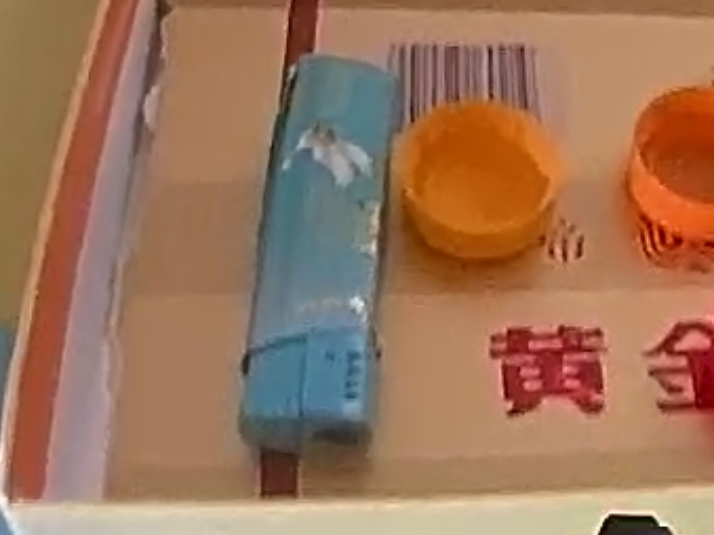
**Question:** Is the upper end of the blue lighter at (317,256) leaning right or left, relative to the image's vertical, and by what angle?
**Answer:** right by 5°

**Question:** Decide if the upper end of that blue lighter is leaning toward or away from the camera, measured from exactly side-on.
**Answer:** away from the camera

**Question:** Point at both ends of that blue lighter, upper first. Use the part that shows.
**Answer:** (339,57) and (305,456)

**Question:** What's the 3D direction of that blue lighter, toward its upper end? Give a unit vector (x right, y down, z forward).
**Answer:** (0.05, -0.79, 0.61)

